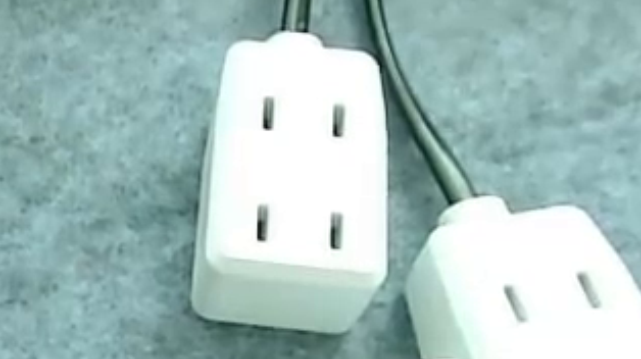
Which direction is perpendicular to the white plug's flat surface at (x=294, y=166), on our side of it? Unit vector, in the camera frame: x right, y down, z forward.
x=0.23, y=-0.56, z=-0.80
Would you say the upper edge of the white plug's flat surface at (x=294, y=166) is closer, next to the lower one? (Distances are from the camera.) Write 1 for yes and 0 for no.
0
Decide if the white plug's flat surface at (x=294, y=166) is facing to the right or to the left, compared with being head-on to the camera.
Right
